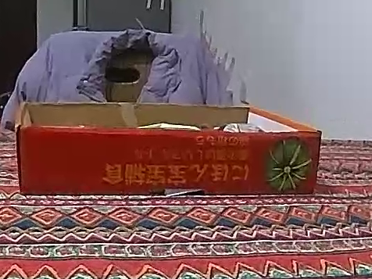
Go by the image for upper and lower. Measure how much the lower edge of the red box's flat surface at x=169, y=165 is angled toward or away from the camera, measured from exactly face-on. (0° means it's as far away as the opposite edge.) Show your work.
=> Normal (right, down, forward): (0.24, 0.23, -0.95)
Result: Away by 16 deg
